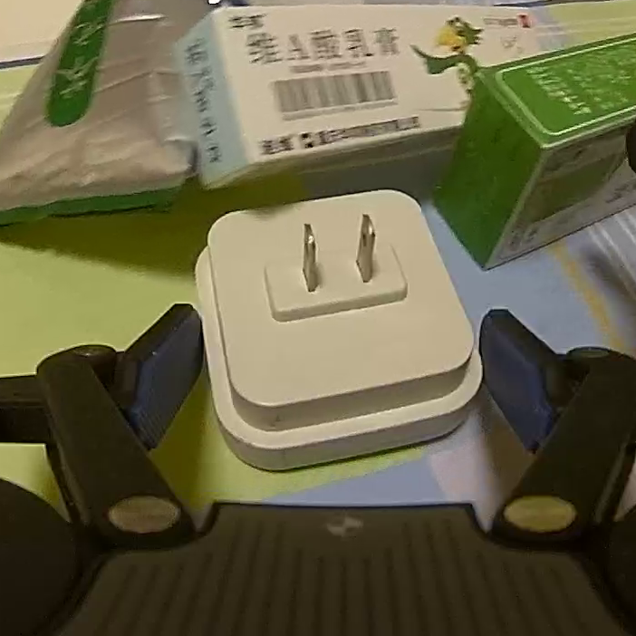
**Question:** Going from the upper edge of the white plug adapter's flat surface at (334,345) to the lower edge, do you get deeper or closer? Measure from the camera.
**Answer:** closer

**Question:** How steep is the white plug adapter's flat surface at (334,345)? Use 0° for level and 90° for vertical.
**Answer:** 5 degrees

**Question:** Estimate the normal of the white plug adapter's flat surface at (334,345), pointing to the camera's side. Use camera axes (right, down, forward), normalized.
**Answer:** x=0.03, y=-0.49, z=-0.87

